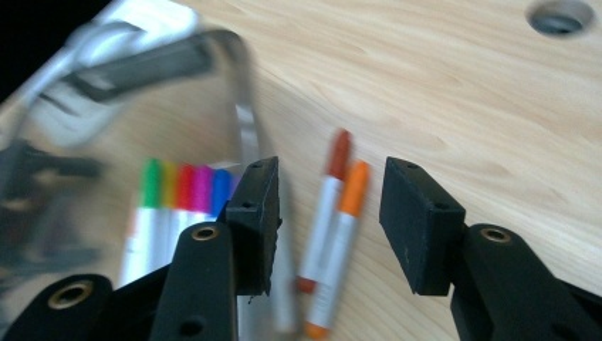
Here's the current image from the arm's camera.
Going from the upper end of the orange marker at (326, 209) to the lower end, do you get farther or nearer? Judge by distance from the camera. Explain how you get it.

Ends: lower (305, 292); upper (346, 130)
Axis, upper to lower (right, down, forward): (-0.27, 0.90, -0.33)
Result: Nearer

